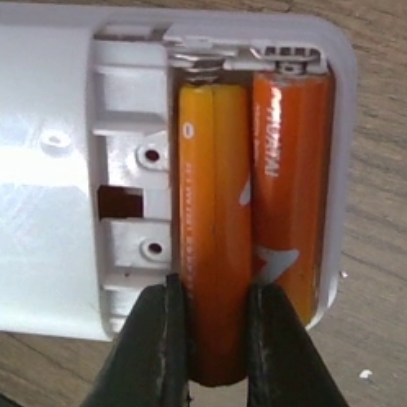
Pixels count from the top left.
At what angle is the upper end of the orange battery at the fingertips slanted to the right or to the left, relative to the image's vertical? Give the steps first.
Ends: upper column 211, row 84; lower column 219, row 384
Result: Left by 2 degrees

